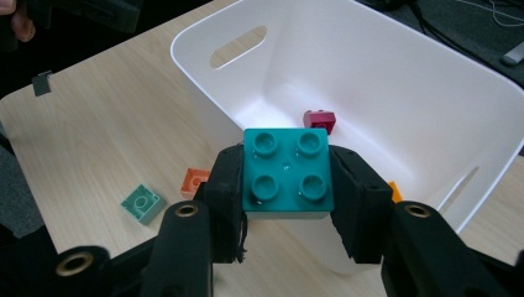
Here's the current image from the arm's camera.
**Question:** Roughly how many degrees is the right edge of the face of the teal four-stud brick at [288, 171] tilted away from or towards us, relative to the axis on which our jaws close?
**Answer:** 1° towards

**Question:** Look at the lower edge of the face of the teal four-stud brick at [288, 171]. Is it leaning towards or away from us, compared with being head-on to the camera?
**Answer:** towards

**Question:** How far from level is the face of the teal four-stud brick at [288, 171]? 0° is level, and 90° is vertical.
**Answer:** 8°

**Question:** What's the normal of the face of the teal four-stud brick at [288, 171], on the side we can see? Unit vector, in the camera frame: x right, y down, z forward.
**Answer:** (0.00, -0.41, -0.91)

